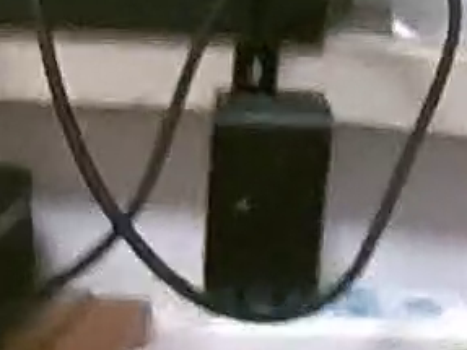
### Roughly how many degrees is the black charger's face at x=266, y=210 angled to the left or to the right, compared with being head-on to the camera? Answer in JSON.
{"direction": "right", "degrees": 2}

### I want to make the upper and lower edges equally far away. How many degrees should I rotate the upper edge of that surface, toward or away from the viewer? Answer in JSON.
{"turn": "away", "degrees": 16}

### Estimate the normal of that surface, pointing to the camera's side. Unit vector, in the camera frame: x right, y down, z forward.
(0.01, 0.25, -0.97)

